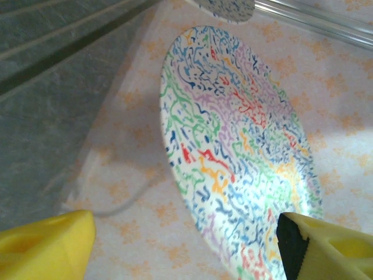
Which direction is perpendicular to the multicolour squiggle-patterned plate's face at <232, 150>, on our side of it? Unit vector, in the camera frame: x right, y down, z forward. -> (0.68, -0.31, -0.67)
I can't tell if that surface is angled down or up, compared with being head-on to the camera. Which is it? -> up
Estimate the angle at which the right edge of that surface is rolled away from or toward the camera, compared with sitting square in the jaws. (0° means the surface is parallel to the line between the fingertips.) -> 44° away
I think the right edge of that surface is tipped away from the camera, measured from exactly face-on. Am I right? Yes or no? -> yes
